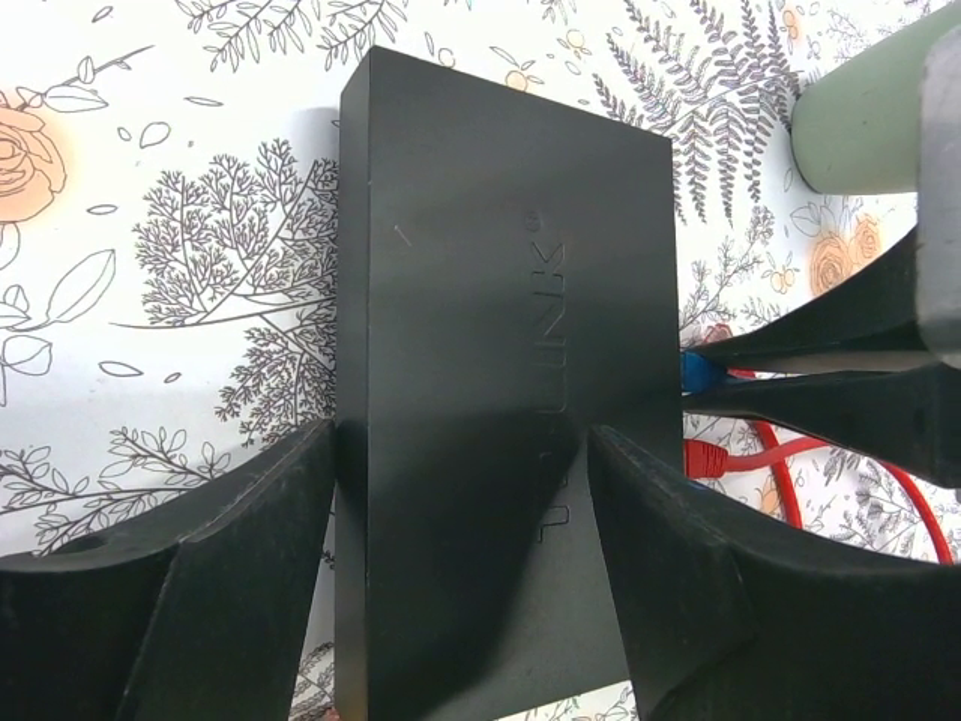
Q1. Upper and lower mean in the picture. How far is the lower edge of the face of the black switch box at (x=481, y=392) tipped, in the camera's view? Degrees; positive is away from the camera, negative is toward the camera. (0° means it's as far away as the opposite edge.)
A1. -2

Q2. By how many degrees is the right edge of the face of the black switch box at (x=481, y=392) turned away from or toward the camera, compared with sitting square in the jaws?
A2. away from the camera by 30°

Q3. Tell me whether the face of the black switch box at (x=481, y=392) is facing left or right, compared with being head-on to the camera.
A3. right

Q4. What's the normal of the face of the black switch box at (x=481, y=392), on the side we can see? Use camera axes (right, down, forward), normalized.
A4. x=0.51, y=-0.08, z=-0.86

